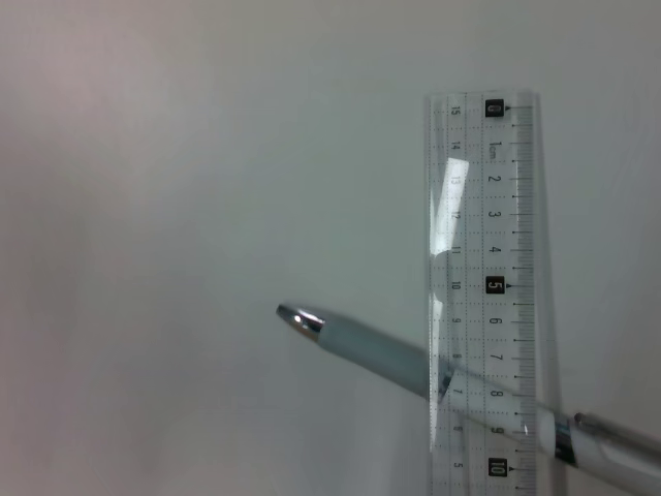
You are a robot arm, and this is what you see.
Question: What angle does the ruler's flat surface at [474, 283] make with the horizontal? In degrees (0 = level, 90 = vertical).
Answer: 3°

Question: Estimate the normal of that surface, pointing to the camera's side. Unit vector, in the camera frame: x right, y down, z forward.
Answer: (-0.28, 0.02, -0.96)

